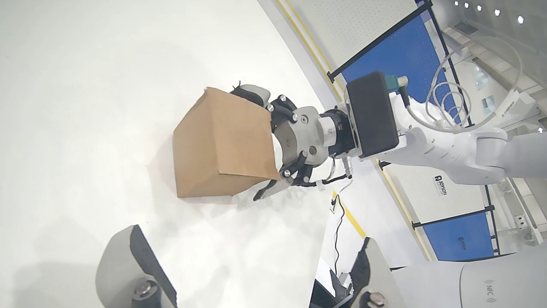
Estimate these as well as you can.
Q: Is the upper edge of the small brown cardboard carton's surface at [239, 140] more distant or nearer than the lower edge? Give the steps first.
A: Normal (right, down, forward): (0.65, -0.38, -0.66)
Result: more distant
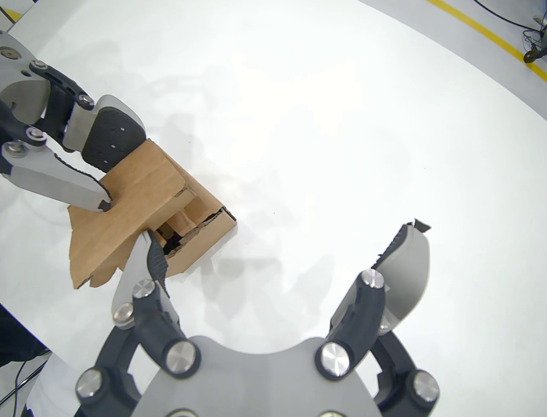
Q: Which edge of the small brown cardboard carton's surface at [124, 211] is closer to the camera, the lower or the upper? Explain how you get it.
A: Normal (right, down, forward): (-0.24, -0.44, -0.86)
Result: lower
